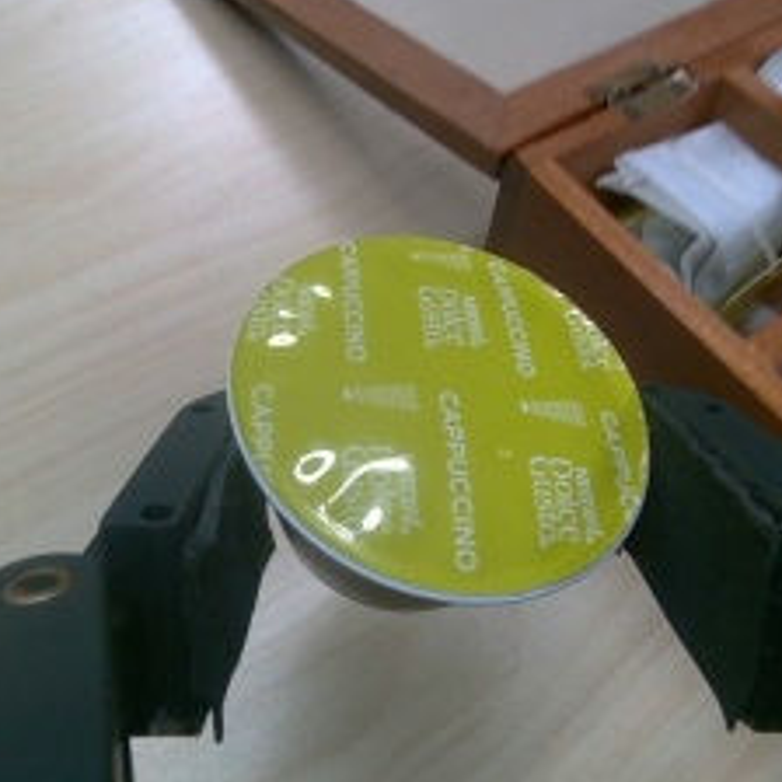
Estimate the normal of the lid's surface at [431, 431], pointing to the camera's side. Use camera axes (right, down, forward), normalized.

(0.13, -0.55, -0.82)

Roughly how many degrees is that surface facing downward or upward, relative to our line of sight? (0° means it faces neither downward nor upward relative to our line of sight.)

31° upward

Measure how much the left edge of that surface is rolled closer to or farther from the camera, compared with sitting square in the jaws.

6° closer to the camera

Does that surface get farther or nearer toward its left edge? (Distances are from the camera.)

nearer

